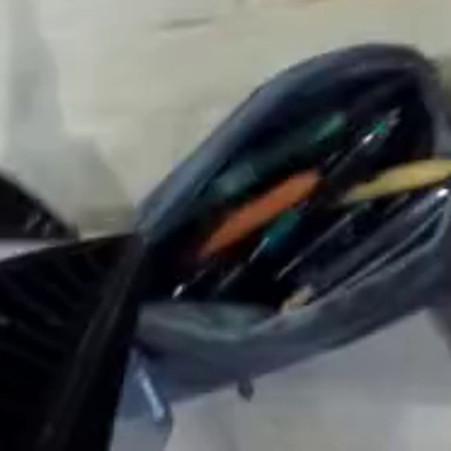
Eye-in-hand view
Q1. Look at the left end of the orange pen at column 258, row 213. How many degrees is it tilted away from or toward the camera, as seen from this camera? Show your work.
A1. Ends: left column 197, row 254; right column 318, row 173
Axis, right to left (right, down, forward): (-0.77, 0.52, 0.38)
Result: 20° away from the camera.

